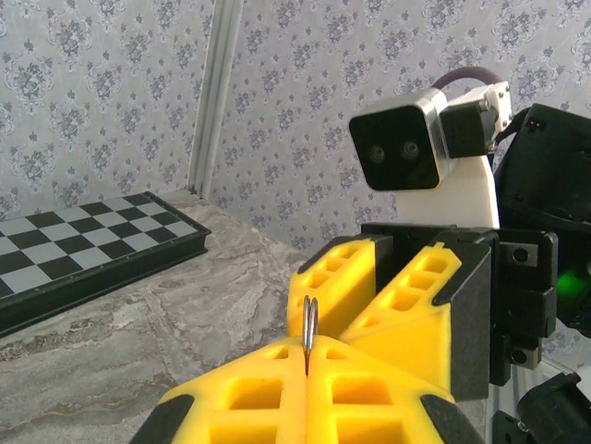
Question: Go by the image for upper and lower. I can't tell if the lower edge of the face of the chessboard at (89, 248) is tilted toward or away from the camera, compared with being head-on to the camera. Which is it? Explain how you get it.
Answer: Normal (right, down, forward): (0.26, -0.86, -0.43)
Result: Toward the camera

